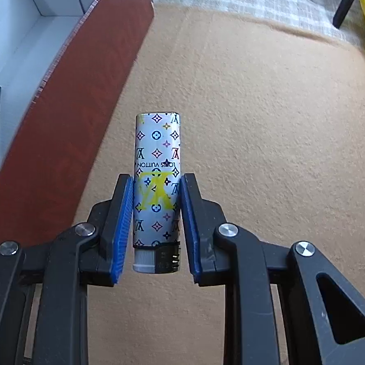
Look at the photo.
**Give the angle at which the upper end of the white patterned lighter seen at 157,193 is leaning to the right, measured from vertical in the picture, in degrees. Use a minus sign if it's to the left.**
1

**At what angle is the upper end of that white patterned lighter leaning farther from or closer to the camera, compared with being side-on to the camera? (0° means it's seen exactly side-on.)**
Farther by 5°.

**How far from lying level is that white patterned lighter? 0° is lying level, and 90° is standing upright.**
6°.

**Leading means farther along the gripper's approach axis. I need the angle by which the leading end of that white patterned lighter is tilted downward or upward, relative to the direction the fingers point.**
Up by 53°.

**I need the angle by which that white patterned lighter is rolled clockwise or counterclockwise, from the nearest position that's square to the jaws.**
CW by 2°.

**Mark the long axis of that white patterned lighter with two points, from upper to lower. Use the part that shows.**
159,112 and 155,273

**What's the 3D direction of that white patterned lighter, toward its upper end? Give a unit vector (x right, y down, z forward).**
(0.00, -0.99, 0.13)

